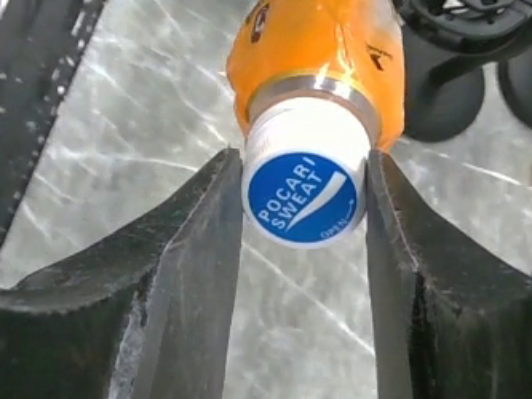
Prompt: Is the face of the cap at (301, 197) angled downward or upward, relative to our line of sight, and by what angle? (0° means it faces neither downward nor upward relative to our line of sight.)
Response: down by 36°

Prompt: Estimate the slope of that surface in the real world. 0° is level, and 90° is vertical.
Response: 45°

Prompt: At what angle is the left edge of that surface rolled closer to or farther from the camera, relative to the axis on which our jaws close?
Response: farther by 3°

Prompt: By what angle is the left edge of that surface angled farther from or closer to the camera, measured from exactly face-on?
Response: farther by 7°

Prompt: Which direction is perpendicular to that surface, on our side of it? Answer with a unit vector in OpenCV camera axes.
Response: [-0.14, 0.59, -0.80]

